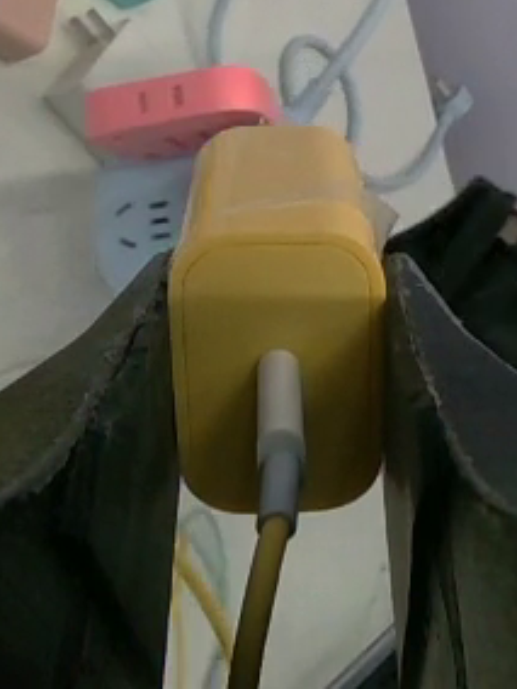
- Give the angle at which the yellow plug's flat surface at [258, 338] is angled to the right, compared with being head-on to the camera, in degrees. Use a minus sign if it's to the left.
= -2
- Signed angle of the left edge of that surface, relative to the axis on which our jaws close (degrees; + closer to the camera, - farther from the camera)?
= 2
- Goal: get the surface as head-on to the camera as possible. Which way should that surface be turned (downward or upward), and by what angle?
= turn it 26 degrees up
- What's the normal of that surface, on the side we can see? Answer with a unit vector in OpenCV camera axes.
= [-0.03, 0.44, -0.90]
